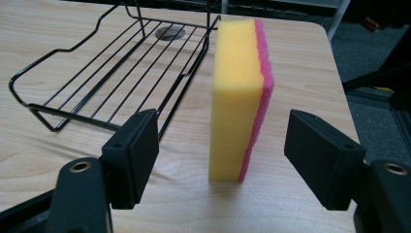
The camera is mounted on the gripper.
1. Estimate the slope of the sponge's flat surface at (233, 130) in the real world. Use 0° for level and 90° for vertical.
90 deg
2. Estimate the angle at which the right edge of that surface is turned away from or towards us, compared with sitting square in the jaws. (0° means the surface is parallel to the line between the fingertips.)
6 deg towards
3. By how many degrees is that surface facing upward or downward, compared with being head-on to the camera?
54 deg down
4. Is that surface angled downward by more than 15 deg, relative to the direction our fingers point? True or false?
true
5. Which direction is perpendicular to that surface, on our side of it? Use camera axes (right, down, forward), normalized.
[-0.09, 0.77, -0.64]
